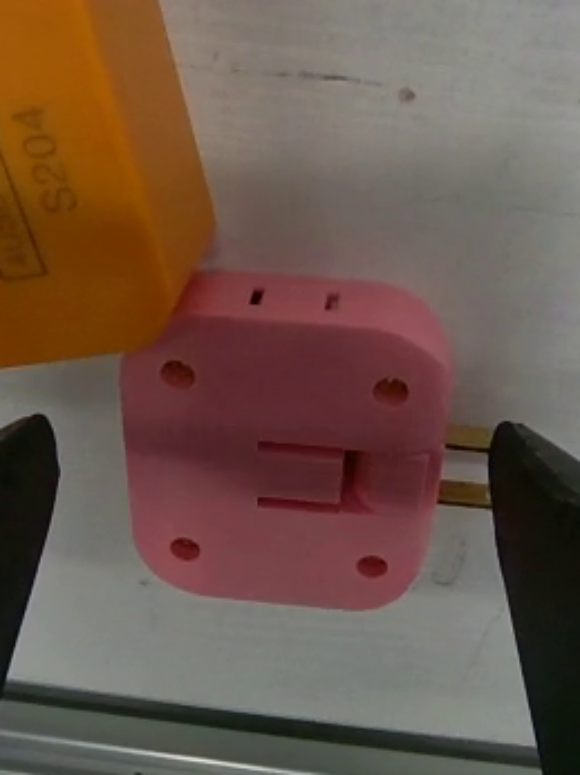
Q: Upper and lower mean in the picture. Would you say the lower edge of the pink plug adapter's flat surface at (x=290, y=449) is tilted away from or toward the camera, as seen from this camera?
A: Away from the camera
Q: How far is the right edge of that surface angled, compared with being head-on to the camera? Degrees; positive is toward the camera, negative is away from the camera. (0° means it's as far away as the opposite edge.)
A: 6
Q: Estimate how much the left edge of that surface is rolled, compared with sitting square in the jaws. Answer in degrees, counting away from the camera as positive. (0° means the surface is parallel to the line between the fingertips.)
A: 4
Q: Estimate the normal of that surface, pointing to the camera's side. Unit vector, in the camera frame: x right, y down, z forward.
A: [-0.08, 0.56, -0.83]
